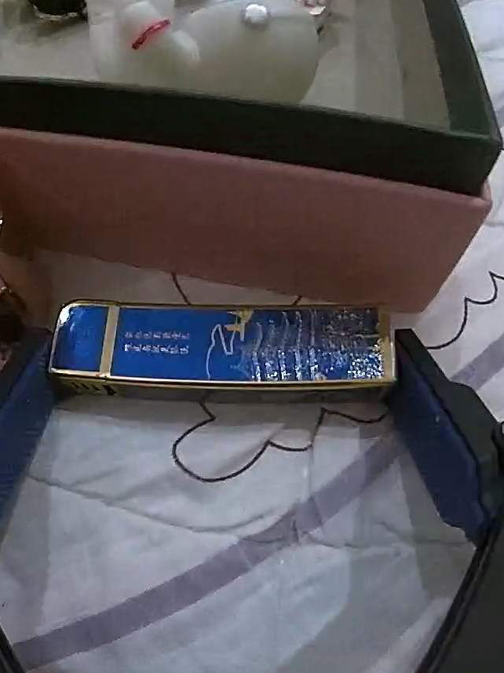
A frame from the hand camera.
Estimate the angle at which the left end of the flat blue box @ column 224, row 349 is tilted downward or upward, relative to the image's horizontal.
0°
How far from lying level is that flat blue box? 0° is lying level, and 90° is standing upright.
2°
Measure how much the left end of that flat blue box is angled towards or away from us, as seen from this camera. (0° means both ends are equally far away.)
away from us by 4°
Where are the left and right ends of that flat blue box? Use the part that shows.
column 50, row 342 and column 398, row 344
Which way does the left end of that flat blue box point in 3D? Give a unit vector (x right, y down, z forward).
(-1.00, 0.00, 0.00)
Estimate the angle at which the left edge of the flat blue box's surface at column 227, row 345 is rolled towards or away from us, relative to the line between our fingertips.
away from us by 4°
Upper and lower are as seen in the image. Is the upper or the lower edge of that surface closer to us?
the lower edge
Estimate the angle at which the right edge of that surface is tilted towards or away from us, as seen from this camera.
towards us by 3°
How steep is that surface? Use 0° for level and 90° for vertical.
2°
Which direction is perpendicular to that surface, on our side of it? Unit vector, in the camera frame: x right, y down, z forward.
(0.00, -0.35, -0.94)
